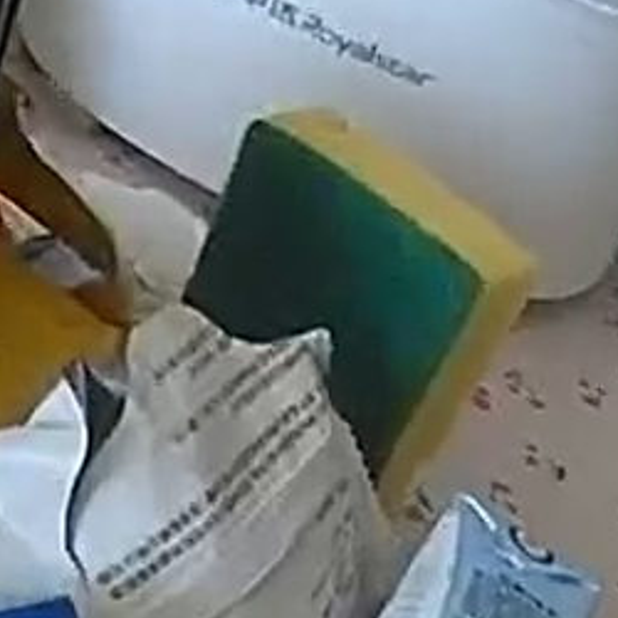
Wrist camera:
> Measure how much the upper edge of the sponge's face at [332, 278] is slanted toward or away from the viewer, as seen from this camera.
7 degrees toward the viewer
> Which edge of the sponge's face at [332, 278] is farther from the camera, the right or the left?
The left edge
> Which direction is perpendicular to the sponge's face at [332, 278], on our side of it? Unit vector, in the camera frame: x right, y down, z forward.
[-0.54, 0.13, -0.83]
